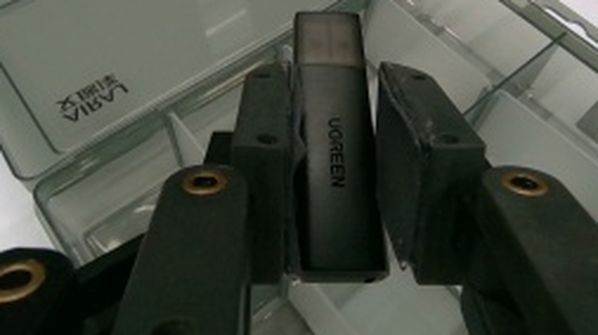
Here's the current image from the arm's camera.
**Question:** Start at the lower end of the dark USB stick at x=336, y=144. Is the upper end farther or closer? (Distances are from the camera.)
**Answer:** farther

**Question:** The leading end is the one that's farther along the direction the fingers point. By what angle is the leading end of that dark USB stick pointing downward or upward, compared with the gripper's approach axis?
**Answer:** 39 deg up

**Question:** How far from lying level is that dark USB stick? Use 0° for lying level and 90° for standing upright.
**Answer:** 1 deg

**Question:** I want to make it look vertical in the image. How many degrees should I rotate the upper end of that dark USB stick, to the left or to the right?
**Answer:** turn it 2 deg right

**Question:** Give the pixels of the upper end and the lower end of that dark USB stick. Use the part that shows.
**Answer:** x=331, y=11 and x=341, y=282

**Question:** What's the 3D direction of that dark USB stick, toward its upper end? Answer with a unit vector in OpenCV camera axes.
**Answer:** [0.01, -0.89, 0.45]

